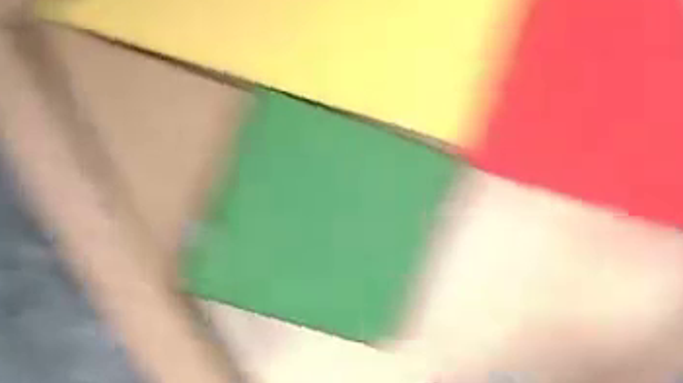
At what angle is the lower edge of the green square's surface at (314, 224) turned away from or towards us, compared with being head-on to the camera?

away from us by 7°

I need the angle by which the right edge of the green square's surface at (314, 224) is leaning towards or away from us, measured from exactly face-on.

0°

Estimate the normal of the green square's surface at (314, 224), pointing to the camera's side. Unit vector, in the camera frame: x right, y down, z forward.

(0.02, 0.08, -1.00)

